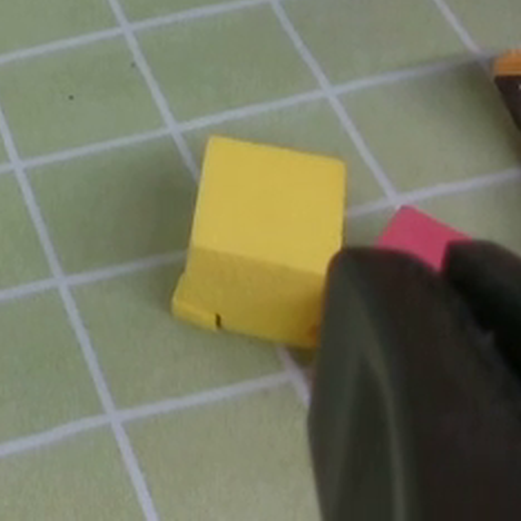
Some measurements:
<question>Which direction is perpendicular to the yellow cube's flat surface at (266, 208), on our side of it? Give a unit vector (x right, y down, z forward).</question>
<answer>[0.15, -0.51, -0.85]</answer>
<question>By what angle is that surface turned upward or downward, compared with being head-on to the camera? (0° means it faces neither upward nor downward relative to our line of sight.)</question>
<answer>33° up.</answer>
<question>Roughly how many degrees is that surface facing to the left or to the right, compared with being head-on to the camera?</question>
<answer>10° right.</answer>
